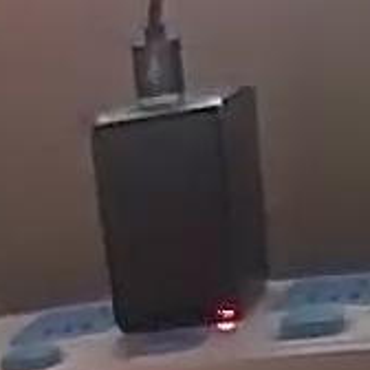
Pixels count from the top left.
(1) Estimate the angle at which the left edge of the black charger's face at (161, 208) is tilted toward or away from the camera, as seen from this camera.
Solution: 7 deg away
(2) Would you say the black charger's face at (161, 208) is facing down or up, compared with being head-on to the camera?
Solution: down
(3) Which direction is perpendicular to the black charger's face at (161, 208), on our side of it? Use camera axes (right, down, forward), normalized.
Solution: [-0.11, 0.19, -0.98]
